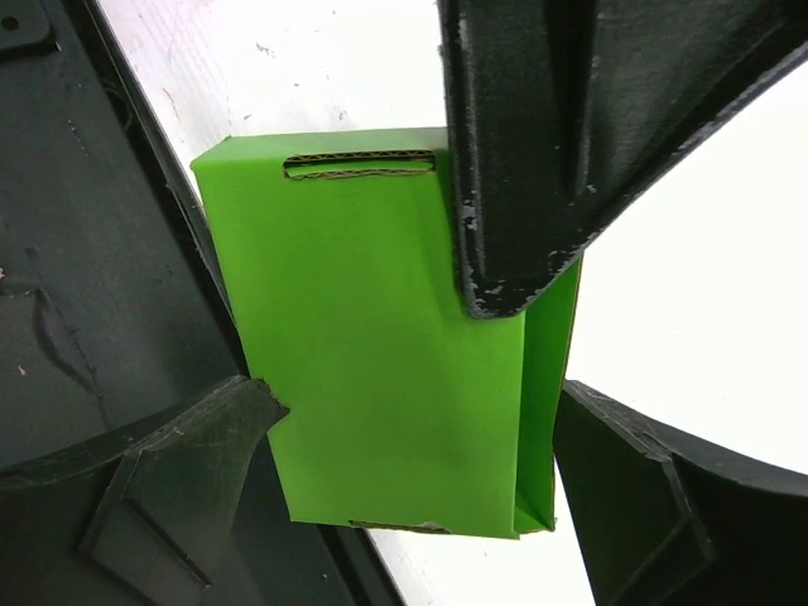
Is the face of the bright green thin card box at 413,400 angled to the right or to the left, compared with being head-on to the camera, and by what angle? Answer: left by 6 deg
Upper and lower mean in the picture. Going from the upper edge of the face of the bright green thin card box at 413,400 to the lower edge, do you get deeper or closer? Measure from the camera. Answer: deeper
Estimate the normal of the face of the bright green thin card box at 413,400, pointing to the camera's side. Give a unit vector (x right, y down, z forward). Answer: x=-0.09, y=0.50, z=-0.86
